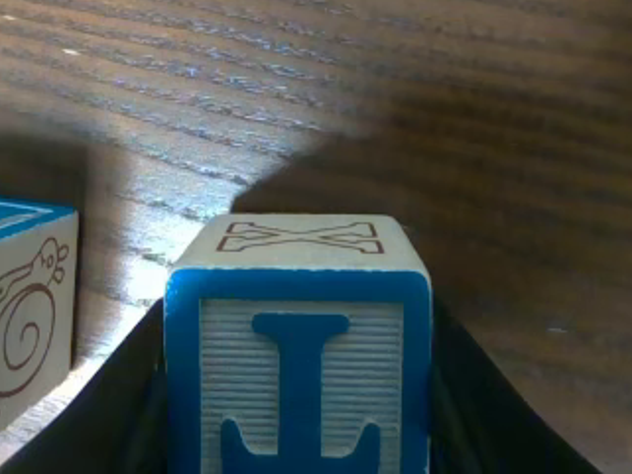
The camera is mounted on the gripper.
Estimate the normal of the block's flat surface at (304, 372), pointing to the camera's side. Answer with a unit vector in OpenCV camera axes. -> [0.07, 0.19, -0.98]
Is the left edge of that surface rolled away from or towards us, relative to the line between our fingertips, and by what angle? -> 2 deg towards
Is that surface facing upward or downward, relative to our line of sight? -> down
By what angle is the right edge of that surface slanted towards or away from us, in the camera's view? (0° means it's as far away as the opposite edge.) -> 3 deg away
